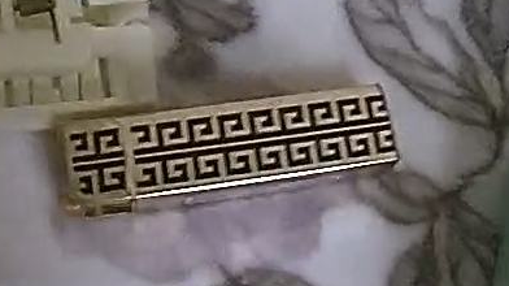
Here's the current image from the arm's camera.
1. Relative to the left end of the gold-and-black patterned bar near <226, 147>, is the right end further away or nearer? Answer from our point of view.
further away
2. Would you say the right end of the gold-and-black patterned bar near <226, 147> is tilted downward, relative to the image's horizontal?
no
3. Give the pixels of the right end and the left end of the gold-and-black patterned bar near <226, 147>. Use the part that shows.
<394, 117> and <59, 175>
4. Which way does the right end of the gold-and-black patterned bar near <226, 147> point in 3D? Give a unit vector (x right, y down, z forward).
[0.97, -0.17, 0.18]
